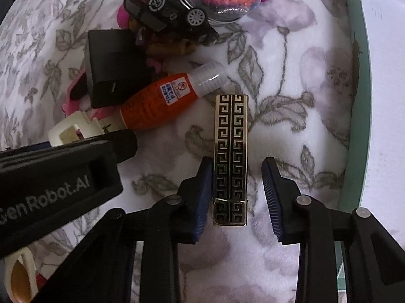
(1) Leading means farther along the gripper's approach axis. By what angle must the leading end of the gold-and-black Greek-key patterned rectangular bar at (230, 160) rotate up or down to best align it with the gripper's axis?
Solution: turn it 63 deg down
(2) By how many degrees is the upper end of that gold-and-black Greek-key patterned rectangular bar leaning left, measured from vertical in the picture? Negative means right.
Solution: 0
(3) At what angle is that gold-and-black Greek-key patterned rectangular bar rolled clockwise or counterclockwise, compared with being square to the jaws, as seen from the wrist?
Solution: 0 deg
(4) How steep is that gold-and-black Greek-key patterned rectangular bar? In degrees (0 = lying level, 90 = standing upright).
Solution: 2 deg
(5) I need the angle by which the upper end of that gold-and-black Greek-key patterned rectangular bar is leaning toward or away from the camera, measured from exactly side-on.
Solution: 3 deg toward
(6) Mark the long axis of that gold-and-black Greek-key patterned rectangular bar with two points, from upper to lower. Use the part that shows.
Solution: (230, 94) and (229, 226)
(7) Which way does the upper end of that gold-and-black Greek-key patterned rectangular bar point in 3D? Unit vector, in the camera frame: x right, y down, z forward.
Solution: x=0.02, y=-1.00, z=0.00
